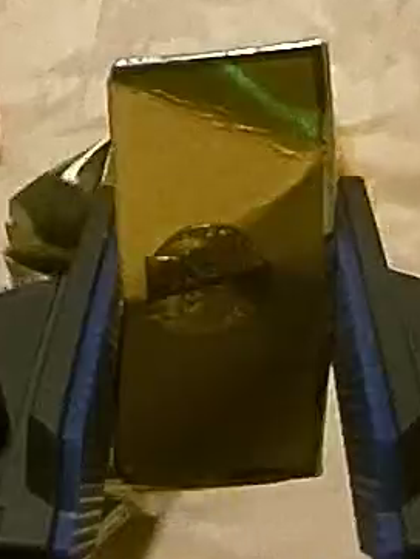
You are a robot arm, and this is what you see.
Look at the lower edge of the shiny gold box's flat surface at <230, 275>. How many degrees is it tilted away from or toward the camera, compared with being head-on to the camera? Away from the camera by 7°.
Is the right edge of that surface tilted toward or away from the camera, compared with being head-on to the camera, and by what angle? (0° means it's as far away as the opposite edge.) Away from the camera by 2°.
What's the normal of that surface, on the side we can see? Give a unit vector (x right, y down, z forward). [0.01, 0.12, -0.99]
